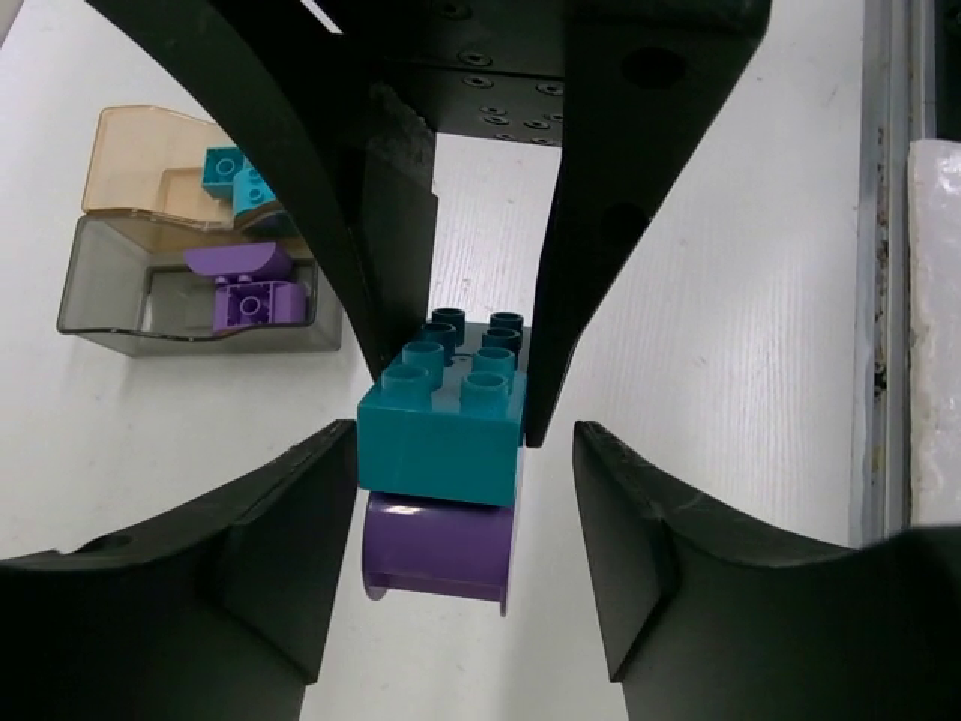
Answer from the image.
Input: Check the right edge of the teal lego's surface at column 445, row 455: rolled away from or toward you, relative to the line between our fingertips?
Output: Toward.
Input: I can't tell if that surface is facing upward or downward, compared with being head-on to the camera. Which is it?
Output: Down.
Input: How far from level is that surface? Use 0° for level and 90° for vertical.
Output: 35 degrees.
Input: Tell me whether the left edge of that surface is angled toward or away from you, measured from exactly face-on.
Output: Away.
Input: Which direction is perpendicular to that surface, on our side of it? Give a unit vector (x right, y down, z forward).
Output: [-0.16, 0.32, -0.93]
